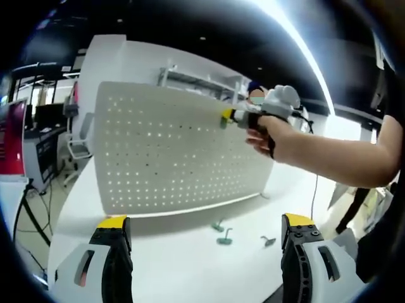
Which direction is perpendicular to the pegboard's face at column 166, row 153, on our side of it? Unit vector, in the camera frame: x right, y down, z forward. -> [0.47, 0.30, -0.83]
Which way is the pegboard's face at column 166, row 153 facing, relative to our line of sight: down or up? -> down
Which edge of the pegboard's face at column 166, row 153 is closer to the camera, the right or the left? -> left
